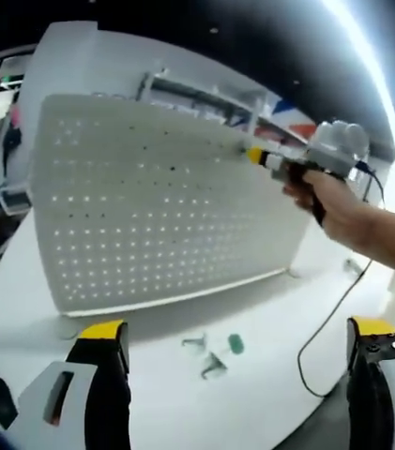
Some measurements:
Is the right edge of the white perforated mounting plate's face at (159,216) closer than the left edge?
No
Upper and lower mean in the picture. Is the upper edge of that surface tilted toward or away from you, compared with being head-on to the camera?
Toward
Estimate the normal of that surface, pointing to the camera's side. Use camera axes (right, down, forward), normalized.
(0.47, 0.42, -0.78)
